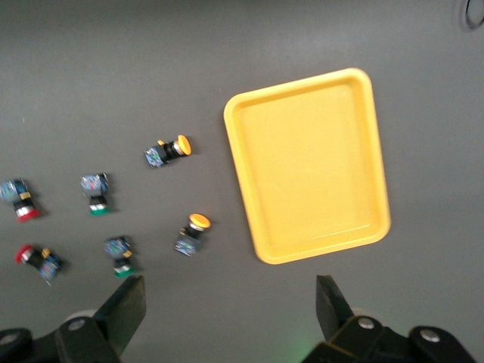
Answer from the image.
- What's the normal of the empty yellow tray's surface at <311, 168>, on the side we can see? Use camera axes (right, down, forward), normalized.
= (0.00, 0.21, -0.98)
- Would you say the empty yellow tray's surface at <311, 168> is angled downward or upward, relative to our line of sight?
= Down.
